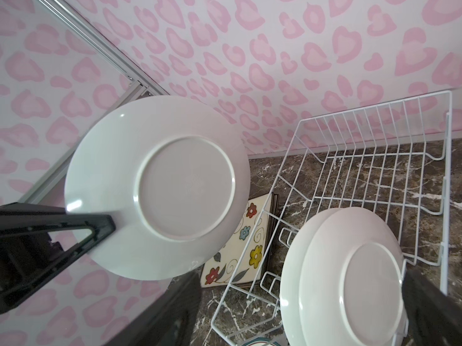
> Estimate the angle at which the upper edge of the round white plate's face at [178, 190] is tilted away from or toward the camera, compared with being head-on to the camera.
toward by 6 degrees
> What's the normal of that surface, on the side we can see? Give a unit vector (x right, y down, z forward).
(0.30, 0.04, -0.95)
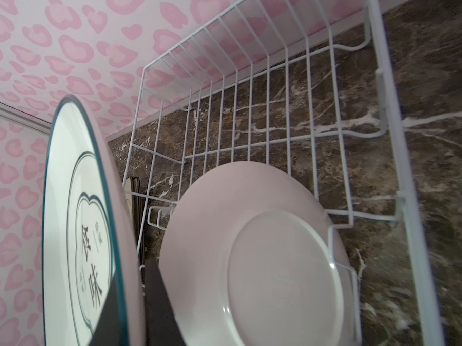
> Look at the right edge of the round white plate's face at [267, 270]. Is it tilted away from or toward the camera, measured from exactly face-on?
away
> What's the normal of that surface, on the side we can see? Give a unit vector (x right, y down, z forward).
(0.59, -0.15, -0.79)
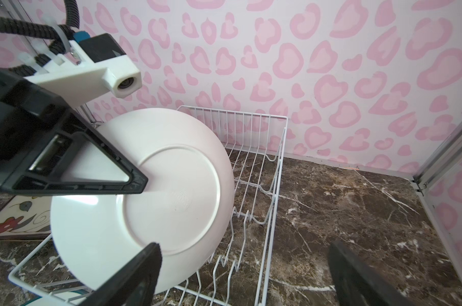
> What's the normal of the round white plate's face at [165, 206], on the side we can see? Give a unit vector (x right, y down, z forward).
(0.64, -0.15, -0.76)
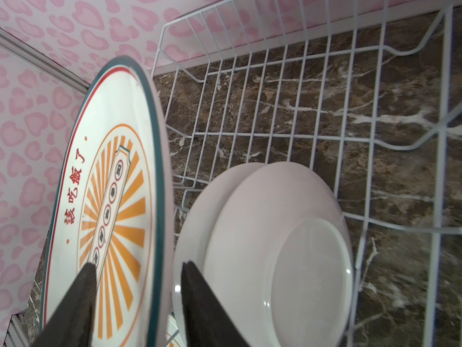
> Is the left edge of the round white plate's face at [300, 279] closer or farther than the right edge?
closer
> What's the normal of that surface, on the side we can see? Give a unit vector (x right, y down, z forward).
(0.72, 0.04, -0.70)
